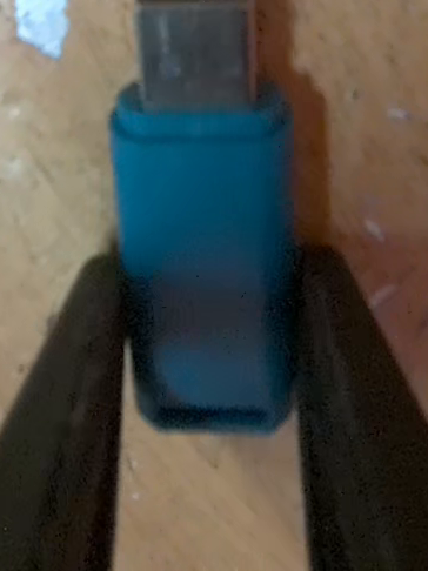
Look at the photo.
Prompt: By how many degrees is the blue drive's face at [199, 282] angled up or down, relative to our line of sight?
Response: 42° down

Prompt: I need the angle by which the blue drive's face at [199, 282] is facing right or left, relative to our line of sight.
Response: 6° left

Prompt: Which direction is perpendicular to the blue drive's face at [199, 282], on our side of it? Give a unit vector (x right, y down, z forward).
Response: x=-0.07, y=0.67, z=-0.74

